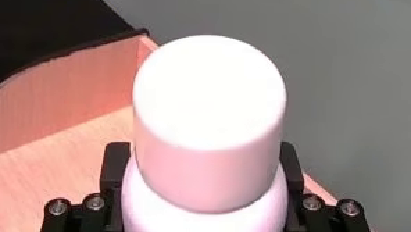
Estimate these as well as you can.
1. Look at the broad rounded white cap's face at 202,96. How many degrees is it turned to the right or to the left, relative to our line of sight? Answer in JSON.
{"direction": "right", "degrees": 2}
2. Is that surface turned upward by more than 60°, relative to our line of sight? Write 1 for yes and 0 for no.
0
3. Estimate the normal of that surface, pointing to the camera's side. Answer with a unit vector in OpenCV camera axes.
(0.03, -0.63, -0.78)
